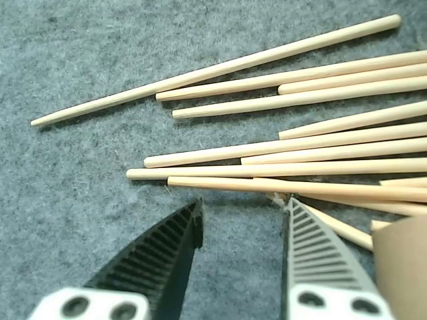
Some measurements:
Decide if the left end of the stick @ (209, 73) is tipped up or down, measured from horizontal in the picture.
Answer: down
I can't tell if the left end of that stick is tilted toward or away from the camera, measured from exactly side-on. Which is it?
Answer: away
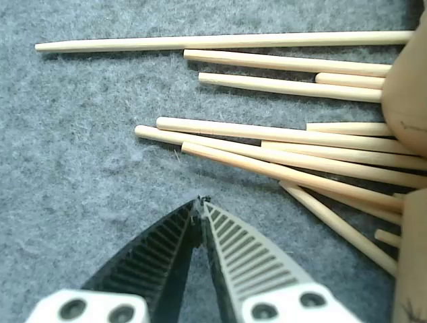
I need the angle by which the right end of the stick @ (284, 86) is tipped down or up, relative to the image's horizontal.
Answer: 6 deg down
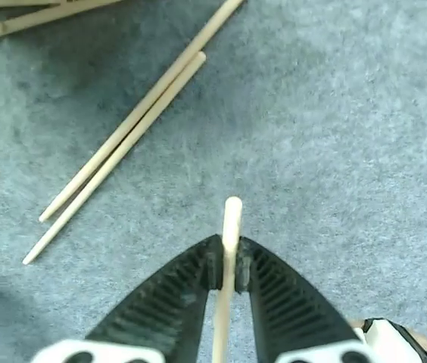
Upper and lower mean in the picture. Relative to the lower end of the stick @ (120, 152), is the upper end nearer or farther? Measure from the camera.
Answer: nearer
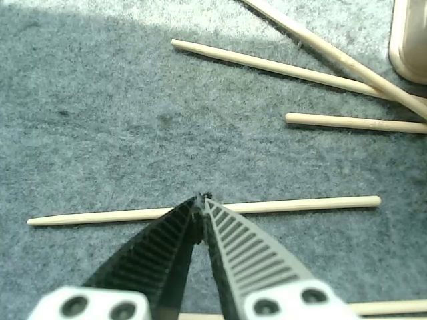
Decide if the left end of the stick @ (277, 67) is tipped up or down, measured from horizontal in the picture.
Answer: up
